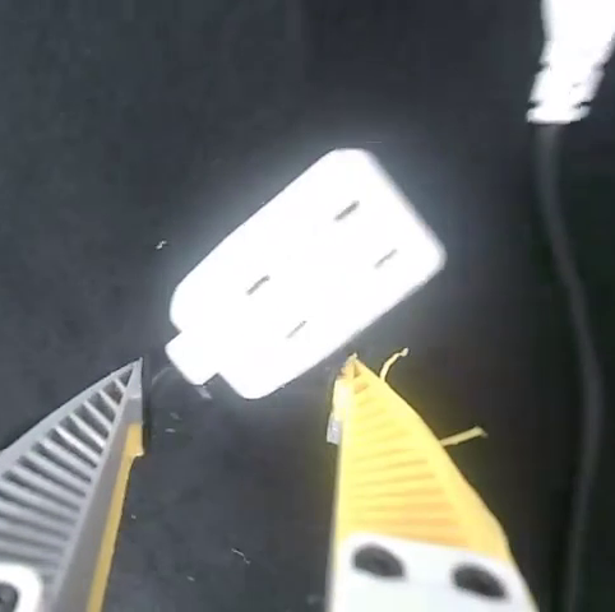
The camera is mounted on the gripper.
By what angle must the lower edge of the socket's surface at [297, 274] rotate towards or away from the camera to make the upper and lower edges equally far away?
Turn it 9° towards the camera
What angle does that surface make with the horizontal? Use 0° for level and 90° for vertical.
1°
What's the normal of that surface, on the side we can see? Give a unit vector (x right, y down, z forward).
[0.12, 0.21, -0.97]
